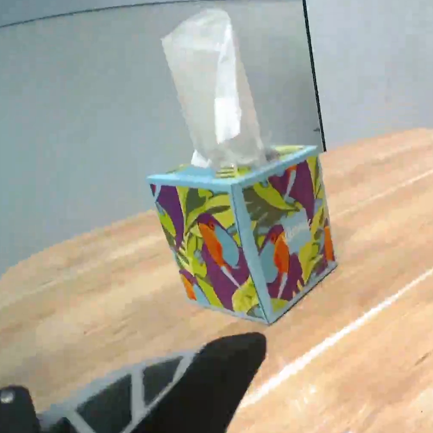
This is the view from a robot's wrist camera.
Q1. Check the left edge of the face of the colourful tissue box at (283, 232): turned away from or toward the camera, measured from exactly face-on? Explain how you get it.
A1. Normal (right, down, forward): (0.64, 0.08, -0.76)
Result: Toward.

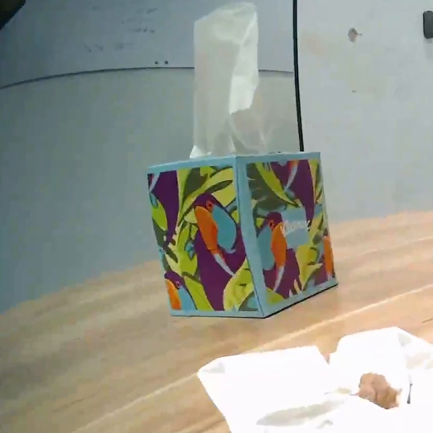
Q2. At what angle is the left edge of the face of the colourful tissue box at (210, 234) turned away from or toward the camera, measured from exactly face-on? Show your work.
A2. Normal (right, down, forward): (-0.66, 0.15, -0.73)
Result: 43 degrees away.

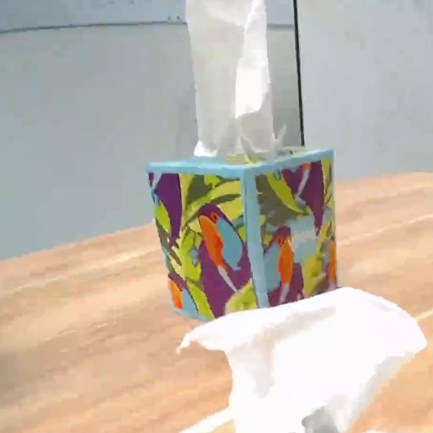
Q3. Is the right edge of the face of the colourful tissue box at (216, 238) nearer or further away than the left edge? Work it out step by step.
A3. Normal (right, down, forward): (-0.69, 0.23, -0.69)
Result: Nearer.

